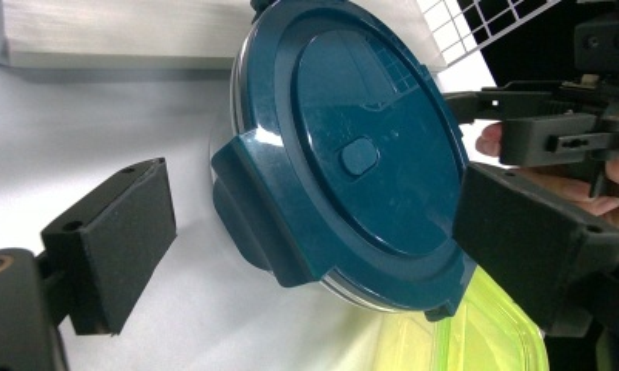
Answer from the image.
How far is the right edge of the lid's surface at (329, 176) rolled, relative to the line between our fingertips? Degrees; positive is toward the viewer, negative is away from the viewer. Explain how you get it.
Normal (right, down, forward): x=0.63, y=-0.31, z=-0.71
Line between the fingertips: x=1.00, y=0.00, z=0.05
Result: -36

